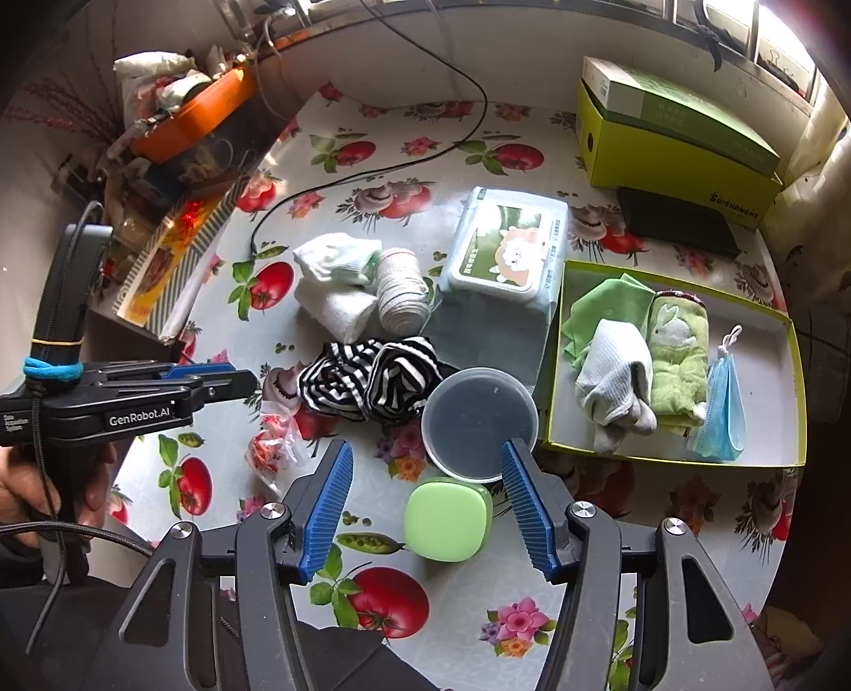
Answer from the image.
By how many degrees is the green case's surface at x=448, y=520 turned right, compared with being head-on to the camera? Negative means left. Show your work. Normal (right, down, forward): x=-0.20, y=-0.41, z=-0.89
Result: -8
